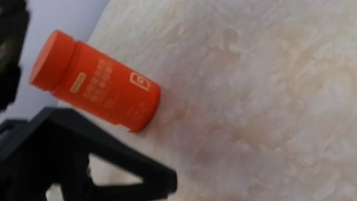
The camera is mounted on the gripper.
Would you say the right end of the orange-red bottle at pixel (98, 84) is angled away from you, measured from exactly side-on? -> yes
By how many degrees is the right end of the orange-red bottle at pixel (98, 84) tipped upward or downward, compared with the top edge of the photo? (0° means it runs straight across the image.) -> down by 29 degrees
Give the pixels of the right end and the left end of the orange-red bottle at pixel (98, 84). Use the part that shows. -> (154, 115) and (40, 52)
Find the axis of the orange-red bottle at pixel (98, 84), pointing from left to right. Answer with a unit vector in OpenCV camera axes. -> (0.78, 0.47, 0.42)
